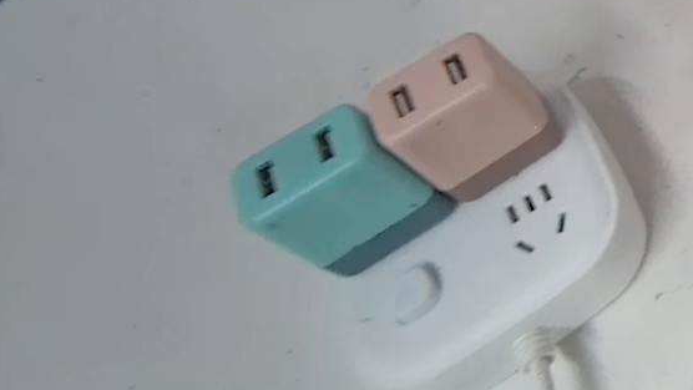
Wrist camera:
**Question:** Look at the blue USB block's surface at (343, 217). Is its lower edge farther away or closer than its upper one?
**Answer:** Farther away

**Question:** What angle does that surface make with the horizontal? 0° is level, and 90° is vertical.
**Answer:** 87°

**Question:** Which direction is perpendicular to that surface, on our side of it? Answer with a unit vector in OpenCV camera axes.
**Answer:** [0.18, 0.72, -0.67]

